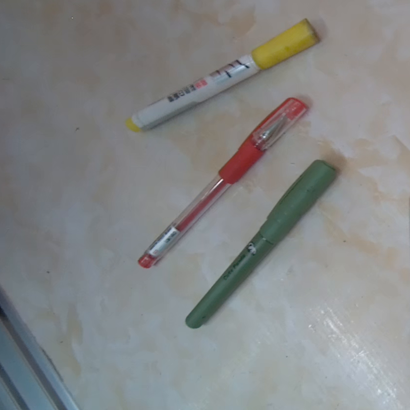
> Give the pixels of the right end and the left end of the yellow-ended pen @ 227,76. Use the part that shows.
314,30 and 129,128
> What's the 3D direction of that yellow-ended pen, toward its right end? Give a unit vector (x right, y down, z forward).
(0.68, -0.37, -0.64)
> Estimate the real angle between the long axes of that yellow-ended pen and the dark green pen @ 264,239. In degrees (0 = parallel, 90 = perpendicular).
25°
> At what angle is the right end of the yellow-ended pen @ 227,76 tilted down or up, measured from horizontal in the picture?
Up by 28°
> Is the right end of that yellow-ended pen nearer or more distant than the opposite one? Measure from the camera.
Nearer
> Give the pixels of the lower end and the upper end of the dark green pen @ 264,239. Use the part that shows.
190,327 and 329,163
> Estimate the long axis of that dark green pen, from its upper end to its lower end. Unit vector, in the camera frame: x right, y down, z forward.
(-0.52, 0.72, 0.46)
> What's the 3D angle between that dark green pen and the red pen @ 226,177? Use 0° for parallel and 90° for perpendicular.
5°
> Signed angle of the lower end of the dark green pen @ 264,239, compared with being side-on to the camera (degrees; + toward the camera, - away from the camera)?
-28
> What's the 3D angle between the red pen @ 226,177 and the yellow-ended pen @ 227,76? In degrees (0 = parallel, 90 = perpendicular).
20°
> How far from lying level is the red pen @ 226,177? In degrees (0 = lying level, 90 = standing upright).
0°
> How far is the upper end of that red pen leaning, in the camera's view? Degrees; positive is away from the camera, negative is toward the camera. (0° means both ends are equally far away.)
-27
